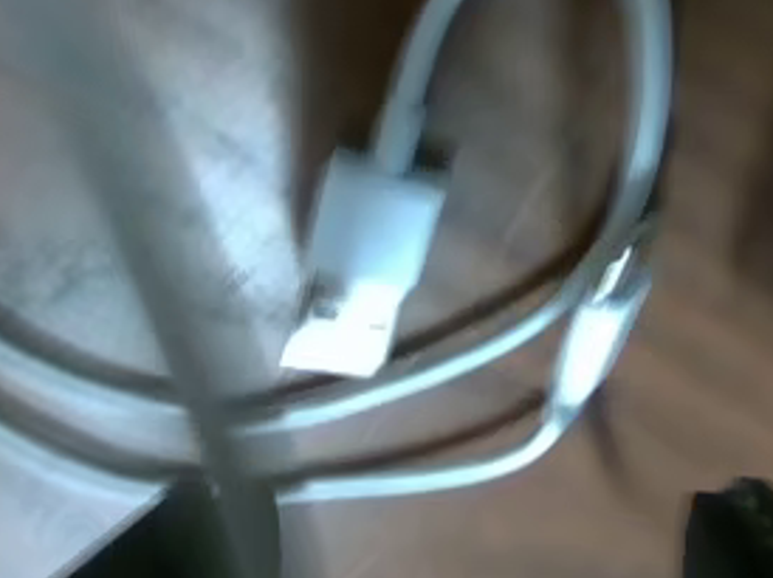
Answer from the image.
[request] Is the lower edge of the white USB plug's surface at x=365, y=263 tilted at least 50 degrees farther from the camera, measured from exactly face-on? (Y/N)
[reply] N
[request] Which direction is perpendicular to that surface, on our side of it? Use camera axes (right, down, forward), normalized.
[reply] x=-0.11, y=0.61, z=-0.78
